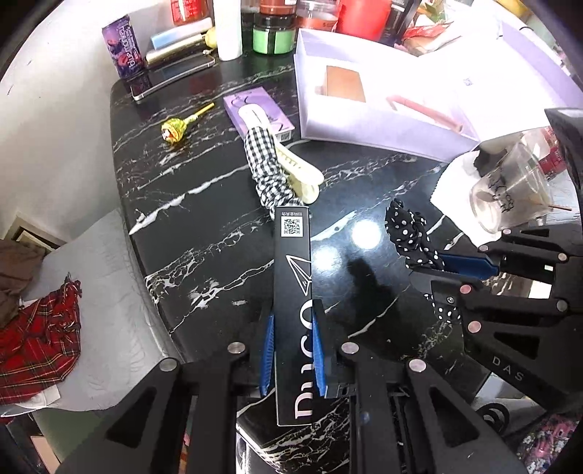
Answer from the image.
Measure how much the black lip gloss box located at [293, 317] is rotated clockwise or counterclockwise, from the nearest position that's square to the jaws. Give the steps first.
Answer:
Ends: upper [294, 206]; lower [291, 425]
Axis, lower to upper (right, down, forward): [0.01, -0.96, 0.27]
Fingers: [-0.02, -0.22, 0.97]
Result: CW by 1°.
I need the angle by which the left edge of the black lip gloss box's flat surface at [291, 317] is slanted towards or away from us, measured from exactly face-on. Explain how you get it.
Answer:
Normal (right, down, forward): [0.05, -0.27, -0.96]
Result: Towards by 3°.
